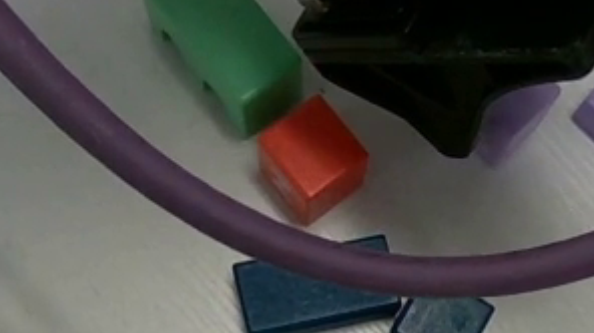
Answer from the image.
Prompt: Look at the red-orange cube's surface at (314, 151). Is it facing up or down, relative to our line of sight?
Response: Up.

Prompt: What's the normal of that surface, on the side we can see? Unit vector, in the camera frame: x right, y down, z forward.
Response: x=0.02, y=-0.38, z=-0.92

